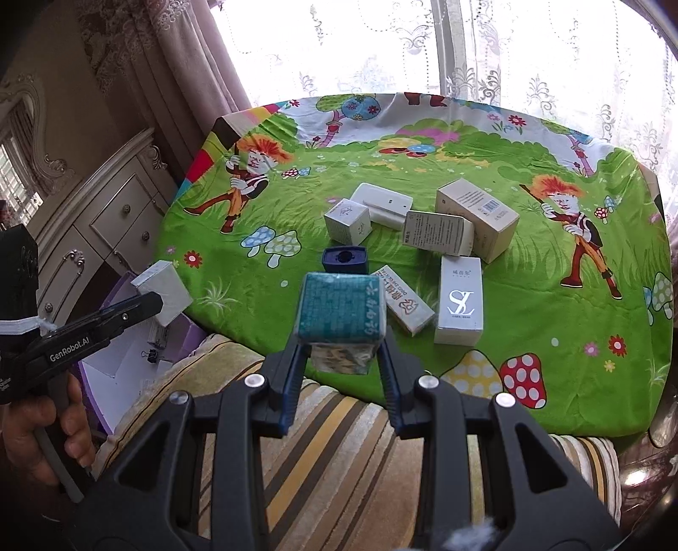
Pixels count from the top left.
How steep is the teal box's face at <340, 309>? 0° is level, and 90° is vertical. 10 deg
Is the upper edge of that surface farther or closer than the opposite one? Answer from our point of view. Farther
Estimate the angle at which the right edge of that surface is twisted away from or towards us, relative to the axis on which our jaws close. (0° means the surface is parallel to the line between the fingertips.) 4 deg towards
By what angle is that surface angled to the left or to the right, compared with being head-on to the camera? 5 deg left
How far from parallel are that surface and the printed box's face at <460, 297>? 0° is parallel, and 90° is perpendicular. 11 deg
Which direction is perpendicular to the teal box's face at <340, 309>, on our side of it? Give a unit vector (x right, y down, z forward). [-0.09, -0.48, -0.87]
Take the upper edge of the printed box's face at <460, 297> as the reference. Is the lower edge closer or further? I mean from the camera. Closer
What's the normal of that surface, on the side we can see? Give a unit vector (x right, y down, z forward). [-0.21, -0.59, -0.78]
